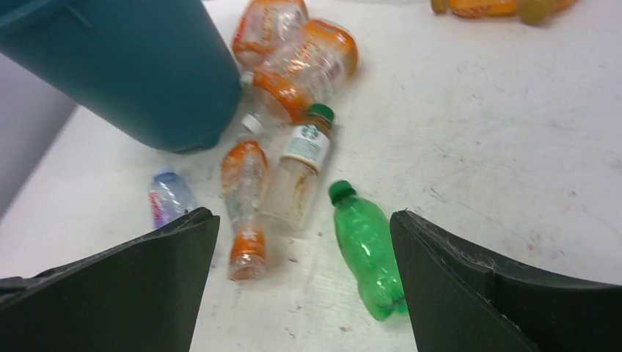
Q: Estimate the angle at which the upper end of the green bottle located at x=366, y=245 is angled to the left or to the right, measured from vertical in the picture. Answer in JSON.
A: {"direction": "left", "degrees": 21}
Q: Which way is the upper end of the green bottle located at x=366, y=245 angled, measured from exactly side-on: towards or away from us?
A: Away
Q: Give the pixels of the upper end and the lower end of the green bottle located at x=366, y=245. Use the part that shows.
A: x=341, y=180 and x=393, y=318
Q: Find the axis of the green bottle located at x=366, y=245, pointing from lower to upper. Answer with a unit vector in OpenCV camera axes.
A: (-0.20, -0.68, 0.70)
